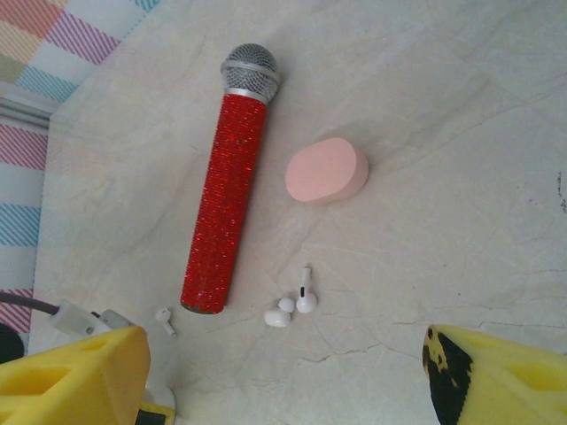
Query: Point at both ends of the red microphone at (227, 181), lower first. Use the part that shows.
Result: (202, 313) and (254, 43)
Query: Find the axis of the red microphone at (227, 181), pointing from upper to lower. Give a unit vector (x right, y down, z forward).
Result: x=-0.20, y=0.98, z=0.07
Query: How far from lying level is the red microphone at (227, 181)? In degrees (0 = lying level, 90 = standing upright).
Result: 4°
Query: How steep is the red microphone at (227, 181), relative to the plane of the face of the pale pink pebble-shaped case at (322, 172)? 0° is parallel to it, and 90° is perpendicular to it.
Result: 4°
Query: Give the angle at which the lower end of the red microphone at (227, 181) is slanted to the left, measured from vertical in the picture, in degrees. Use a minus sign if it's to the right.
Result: 11
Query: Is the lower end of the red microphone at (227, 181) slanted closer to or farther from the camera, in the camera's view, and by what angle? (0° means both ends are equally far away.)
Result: 1° farther from the camera
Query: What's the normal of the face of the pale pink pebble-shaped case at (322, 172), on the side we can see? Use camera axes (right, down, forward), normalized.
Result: x=-0.63, y=-0.14, z=-0.77
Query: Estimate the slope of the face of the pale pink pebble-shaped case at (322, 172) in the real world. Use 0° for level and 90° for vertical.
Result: 0°
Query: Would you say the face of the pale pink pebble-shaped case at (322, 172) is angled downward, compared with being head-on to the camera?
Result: No
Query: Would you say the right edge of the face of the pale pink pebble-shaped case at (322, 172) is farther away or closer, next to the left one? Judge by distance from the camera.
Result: Closer
